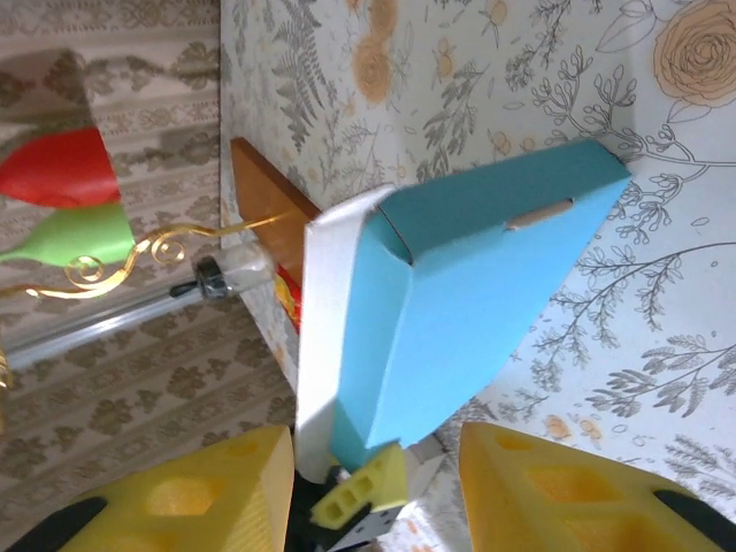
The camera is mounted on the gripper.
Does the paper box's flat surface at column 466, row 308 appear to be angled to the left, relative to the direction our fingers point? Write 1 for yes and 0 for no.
0

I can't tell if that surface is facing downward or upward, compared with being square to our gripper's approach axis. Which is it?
Down.

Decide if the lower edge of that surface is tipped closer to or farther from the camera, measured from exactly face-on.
Farther.

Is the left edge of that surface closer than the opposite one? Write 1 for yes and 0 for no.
1

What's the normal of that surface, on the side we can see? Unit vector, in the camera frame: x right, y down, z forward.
(0.55, 0.65, -0.52)

